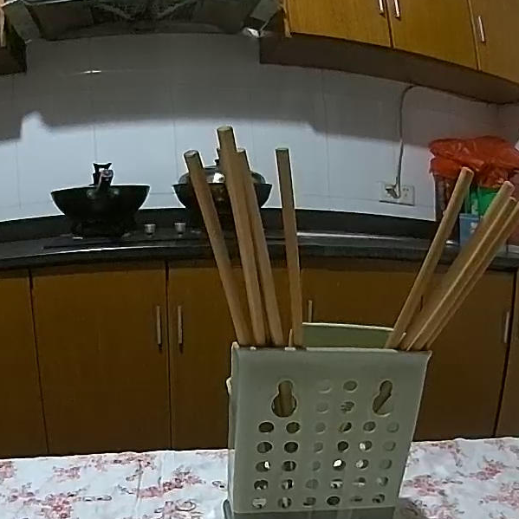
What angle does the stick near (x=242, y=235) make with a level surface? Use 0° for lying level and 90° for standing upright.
60 degrees
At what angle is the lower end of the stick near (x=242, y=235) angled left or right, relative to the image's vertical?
right by 10 degrees
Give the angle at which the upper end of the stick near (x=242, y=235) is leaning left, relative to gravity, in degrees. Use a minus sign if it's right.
10
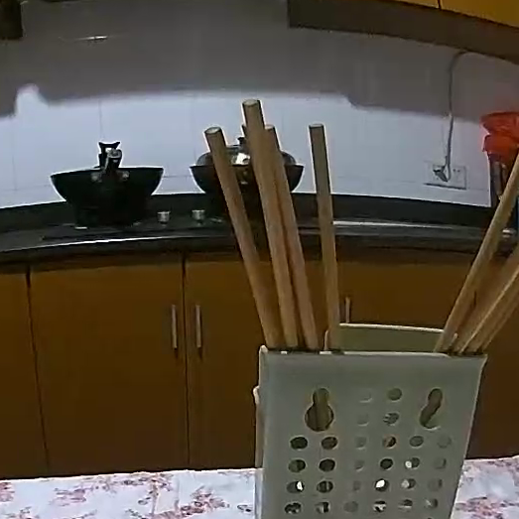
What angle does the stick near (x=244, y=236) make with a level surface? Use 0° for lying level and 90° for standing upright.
65 degrees
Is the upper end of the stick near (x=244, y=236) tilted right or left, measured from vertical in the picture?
left
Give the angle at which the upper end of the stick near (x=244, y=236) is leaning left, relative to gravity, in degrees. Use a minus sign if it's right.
15
